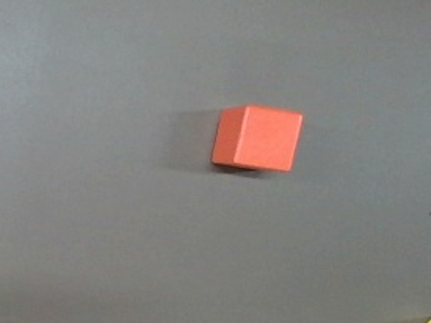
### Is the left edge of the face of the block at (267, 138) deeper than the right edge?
No

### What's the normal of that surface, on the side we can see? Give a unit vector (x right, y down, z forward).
(0.40, 0.01, -0.92)

